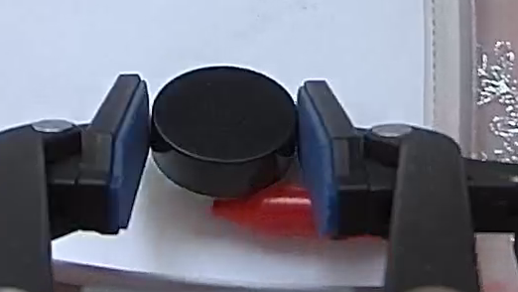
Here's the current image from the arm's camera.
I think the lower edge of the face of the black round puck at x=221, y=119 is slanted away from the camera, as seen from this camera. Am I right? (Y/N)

N

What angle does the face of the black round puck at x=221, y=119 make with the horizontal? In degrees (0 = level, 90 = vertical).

15 degrees

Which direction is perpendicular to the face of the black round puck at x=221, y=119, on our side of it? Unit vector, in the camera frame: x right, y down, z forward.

x=0.01, y=-0.58, z=-0.82

